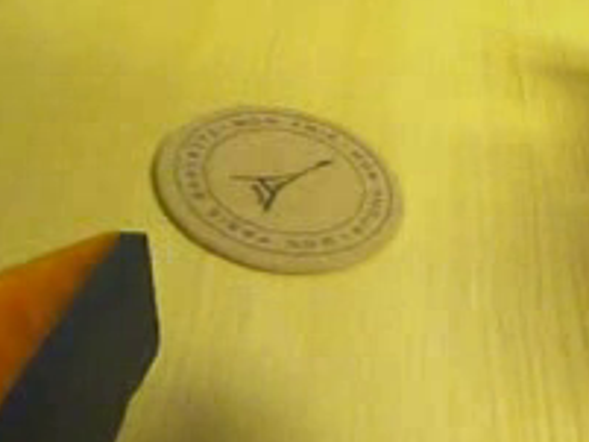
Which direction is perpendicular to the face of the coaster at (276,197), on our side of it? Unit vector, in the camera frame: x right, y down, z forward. (0.23, -0.62, -0.75)
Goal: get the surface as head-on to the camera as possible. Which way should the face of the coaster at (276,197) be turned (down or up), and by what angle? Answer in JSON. {"turn": "down", "degrees": 41}
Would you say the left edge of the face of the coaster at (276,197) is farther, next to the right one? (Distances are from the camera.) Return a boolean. False
